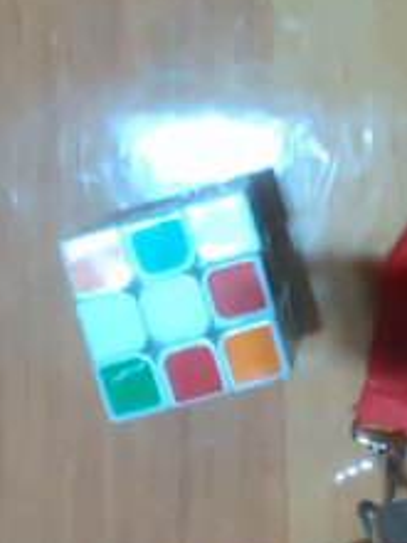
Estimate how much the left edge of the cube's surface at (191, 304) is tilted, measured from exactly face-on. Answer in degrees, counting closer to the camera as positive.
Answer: -8
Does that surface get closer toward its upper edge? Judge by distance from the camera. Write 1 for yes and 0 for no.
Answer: 1
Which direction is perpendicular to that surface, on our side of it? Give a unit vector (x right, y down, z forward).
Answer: [-0.12, 0.14, -0.98]
